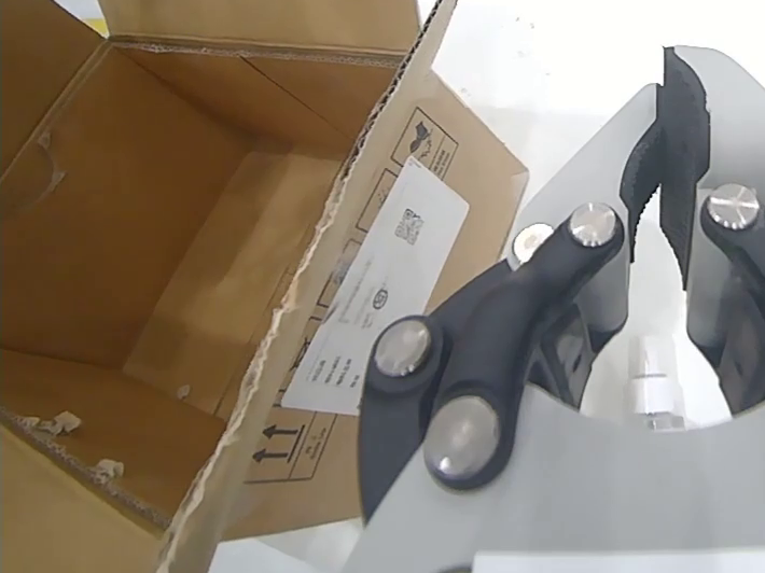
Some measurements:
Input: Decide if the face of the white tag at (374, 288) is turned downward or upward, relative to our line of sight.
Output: Down.
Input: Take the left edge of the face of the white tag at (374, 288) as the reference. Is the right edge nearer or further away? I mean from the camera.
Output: Further away.
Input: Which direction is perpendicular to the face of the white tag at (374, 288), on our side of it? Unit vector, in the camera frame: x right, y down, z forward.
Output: (0.75, 0.30, -0.60)
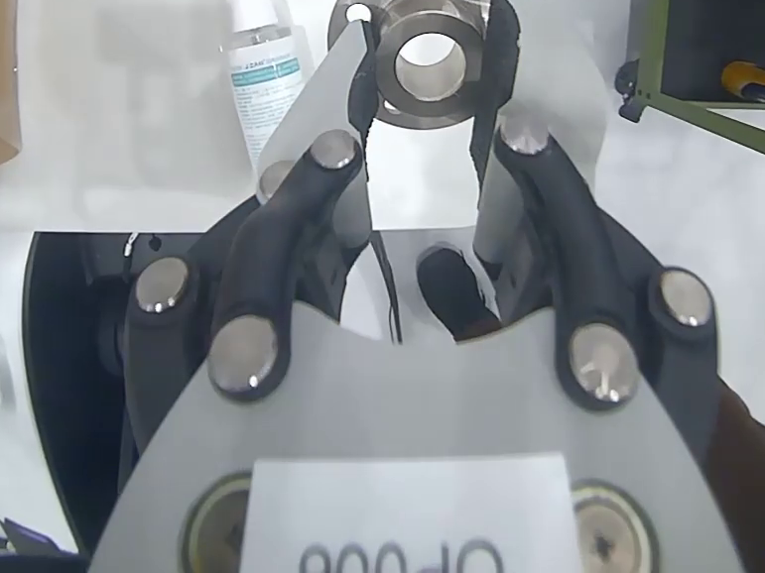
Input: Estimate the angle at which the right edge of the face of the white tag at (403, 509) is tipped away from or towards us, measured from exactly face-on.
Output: Towards by 2°.
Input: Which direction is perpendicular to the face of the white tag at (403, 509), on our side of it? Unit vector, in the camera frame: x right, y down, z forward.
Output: (-0.07, -0.48, -0.87)
